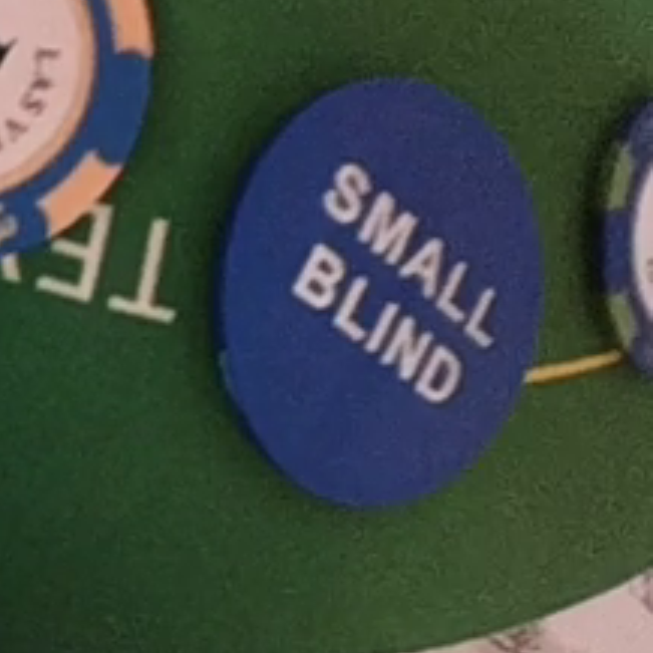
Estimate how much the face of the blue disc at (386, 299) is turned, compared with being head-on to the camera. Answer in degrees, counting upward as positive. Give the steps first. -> Normal (right, down, forward): x=0.55, y=0.16, z=-0.82
Result: -10
